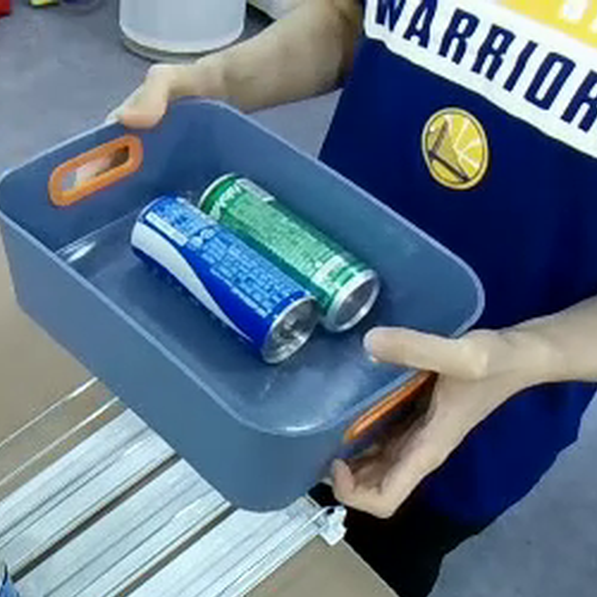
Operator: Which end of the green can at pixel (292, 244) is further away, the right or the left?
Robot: the left end
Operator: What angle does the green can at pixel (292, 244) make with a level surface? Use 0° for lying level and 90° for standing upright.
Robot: 0 deg
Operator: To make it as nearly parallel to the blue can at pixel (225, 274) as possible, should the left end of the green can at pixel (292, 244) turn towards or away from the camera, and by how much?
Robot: 0 deg
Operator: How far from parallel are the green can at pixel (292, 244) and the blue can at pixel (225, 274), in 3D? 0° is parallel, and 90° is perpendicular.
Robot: 0 deg
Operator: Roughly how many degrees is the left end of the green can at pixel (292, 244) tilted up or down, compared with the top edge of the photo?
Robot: up by 37 deg
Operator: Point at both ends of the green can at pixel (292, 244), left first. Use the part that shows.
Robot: (210, 184) and (371, 307)
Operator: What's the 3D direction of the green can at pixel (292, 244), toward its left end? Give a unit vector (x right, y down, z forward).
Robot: [-0.71, -0.58, 0.39]
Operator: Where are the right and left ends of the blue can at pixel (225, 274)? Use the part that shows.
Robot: (306, 340) and (142, 210)
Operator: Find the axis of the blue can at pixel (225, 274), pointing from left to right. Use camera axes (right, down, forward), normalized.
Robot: [0.71, 0.58, -0.39]
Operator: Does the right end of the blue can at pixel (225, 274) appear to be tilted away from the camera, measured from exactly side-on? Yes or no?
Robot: no
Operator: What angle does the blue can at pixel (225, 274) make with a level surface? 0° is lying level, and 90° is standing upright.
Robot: 1 deg
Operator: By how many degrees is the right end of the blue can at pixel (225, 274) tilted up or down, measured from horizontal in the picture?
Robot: down by 38 deg
